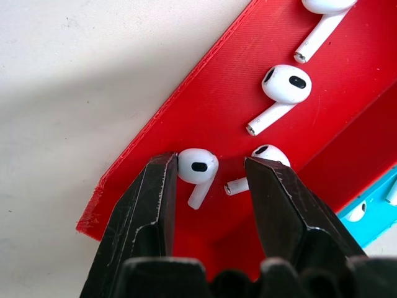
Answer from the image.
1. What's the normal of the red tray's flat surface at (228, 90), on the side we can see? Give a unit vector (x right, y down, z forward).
x=0.14, y=0.36, z=-0.92
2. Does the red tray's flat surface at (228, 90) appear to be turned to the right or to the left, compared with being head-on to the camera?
To the right.
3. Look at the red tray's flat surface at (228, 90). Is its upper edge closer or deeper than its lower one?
Closer.
